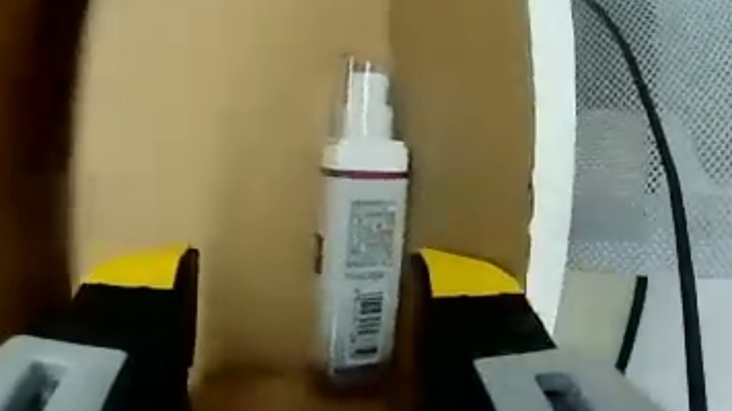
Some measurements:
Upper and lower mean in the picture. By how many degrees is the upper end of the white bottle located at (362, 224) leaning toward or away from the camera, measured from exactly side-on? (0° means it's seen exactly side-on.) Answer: toward by 7°
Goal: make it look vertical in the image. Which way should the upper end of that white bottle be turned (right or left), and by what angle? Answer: turn it left by 3°
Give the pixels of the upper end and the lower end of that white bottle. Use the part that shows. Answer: (366, 60) and (351, 385)
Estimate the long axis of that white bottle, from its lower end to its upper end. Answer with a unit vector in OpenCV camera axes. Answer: [0.03, -1.00, -0.07]
